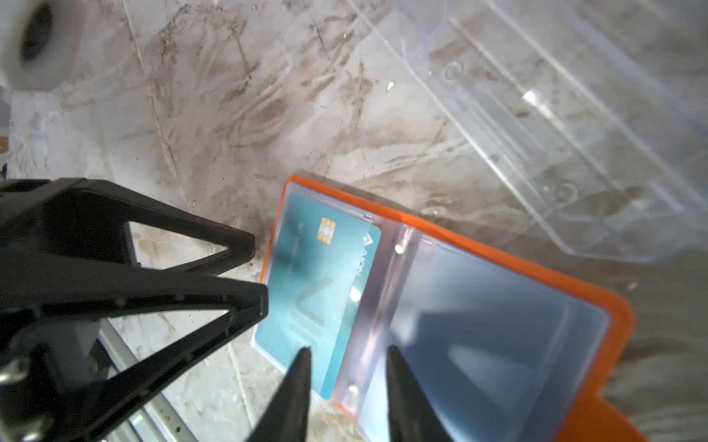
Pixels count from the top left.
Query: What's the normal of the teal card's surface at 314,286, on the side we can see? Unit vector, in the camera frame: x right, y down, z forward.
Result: x=-0.43, y=0.02, z=-0.90
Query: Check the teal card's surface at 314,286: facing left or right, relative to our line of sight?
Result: left
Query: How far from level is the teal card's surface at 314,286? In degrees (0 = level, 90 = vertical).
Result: 2°
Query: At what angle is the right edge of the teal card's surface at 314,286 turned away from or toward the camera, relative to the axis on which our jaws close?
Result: 27° toward
